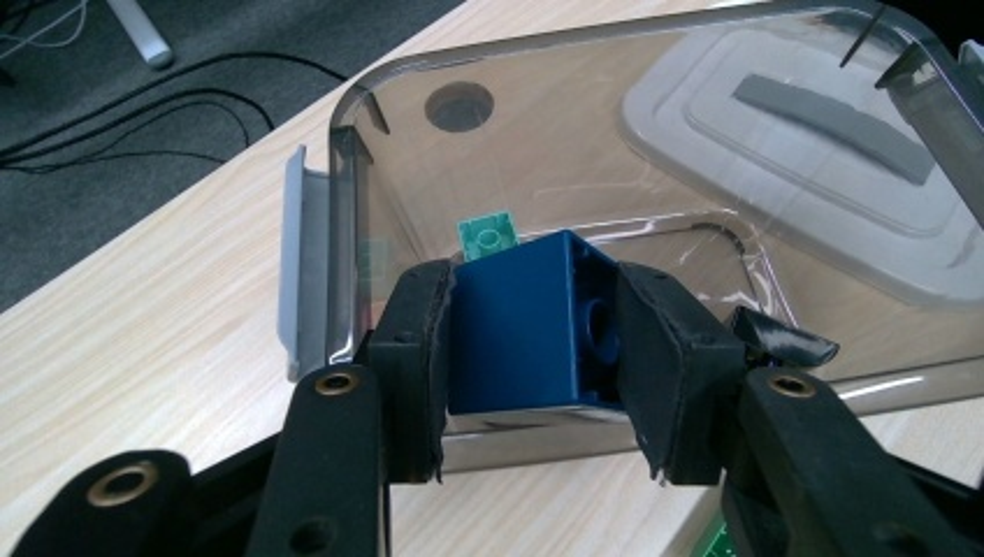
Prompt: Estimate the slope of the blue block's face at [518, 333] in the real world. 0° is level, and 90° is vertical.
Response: 31 degrees

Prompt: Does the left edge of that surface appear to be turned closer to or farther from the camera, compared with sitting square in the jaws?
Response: farther

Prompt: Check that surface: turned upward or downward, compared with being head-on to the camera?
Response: up

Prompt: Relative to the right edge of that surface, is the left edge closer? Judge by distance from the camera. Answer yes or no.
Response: no

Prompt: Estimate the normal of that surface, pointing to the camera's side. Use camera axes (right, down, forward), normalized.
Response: x=-0.55, y=-0.27, z=-0.79

